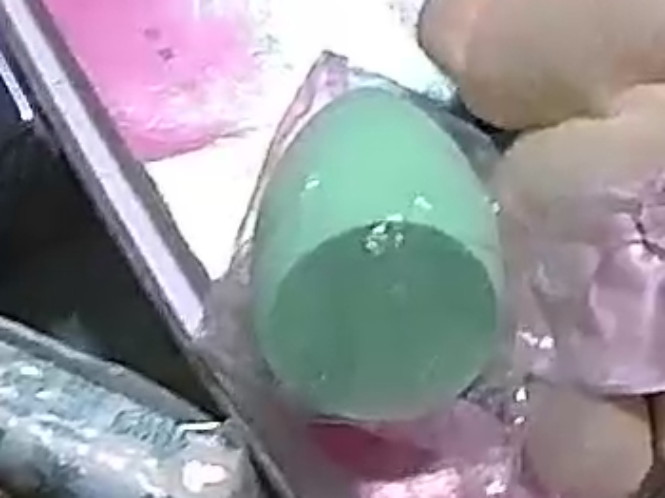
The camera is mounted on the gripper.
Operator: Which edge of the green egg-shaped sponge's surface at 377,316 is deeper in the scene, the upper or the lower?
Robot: Lower
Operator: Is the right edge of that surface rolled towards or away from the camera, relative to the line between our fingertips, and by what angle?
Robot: 3° away
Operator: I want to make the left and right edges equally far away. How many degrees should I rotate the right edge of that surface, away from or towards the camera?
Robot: Turn it 7° towards the camera
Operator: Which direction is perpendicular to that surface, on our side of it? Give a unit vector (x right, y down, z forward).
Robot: x=0.07, y=0.48, z=-0.87
